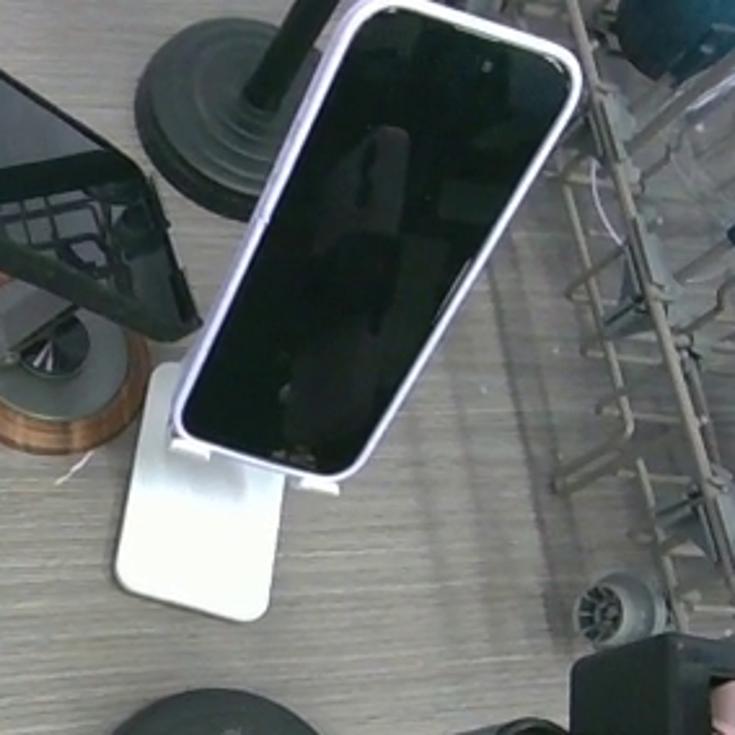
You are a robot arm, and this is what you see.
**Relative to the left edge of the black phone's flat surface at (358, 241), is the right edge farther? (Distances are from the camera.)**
yep

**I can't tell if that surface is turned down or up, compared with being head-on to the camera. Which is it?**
down

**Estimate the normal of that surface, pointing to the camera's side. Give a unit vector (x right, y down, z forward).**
(0.25, 0.41, -0.88)

